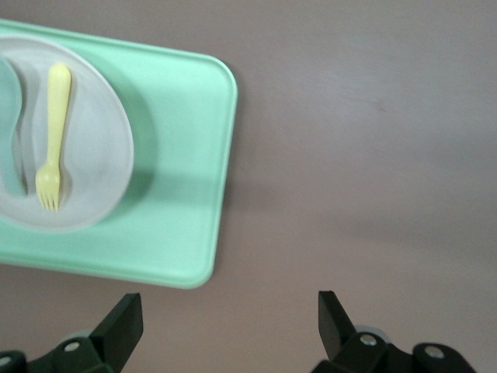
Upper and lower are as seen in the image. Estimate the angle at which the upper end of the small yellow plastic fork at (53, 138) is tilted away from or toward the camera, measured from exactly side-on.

toward the camera by 15°

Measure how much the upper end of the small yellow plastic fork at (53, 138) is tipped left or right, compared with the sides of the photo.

right by 6°

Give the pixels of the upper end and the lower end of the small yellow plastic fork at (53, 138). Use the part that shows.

(62, 63) and (46, 210)

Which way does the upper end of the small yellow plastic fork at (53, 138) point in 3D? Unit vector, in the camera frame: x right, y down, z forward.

[0.28, -0.92, -0.27]

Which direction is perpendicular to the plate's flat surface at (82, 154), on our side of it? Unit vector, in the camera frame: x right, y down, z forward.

[-0.01, 0.29, -0.96]

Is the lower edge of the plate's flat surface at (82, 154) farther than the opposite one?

yes

